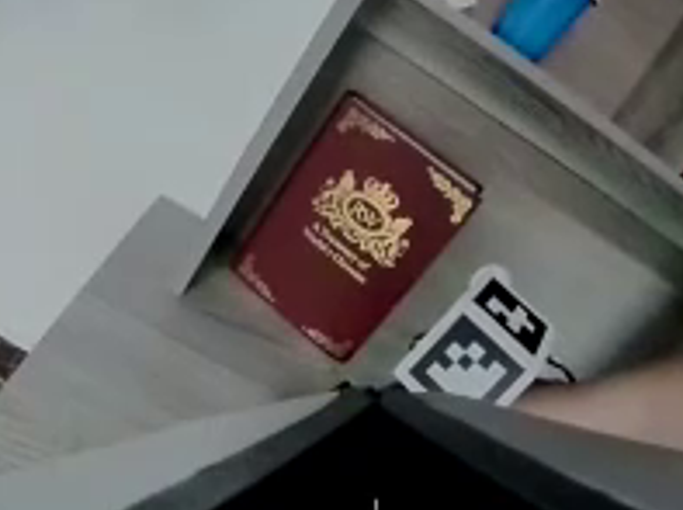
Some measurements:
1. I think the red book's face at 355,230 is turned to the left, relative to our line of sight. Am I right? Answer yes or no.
Yes.
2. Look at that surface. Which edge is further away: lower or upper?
The lower edge.
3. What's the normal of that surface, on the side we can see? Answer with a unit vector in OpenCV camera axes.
[-0.36, 0.30, -0.88]
